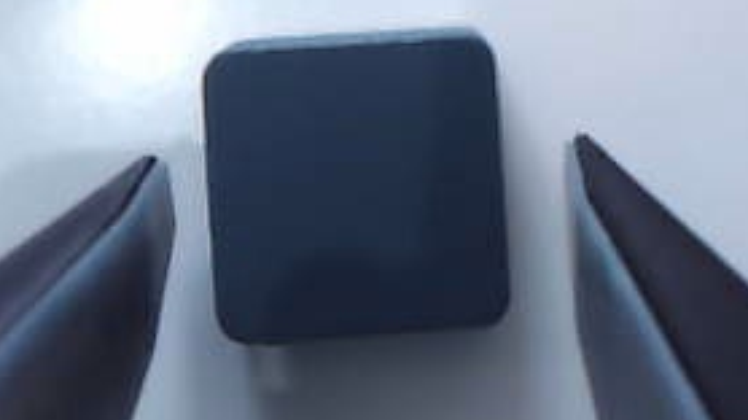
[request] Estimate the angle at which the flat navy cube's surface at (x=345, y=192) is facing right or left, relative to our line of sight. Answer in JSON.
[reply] {"direction": "left", "degrees": 4}
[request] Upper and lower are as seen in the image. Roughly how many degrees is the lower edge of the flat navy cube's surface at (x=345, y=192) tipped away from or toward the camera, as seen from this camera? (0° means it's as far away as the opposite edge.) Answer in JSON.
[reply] {"direction": "away", "degrees": 11}
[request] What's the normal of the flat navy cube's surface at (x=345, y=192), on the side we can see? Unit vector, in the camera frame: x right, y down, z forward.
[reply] x=-0.05, y=0.20, z=-0.98
